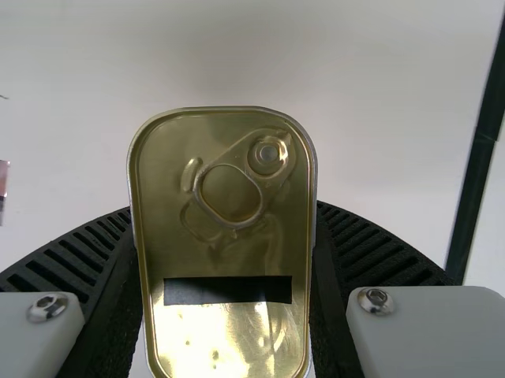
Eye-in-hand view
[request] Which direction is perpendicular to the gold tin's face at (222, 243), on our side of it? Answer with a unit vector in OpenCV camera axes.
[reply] (0.00, 0.14, -0.99)
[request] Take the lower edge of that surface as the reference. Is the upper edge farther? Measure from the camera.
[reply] No
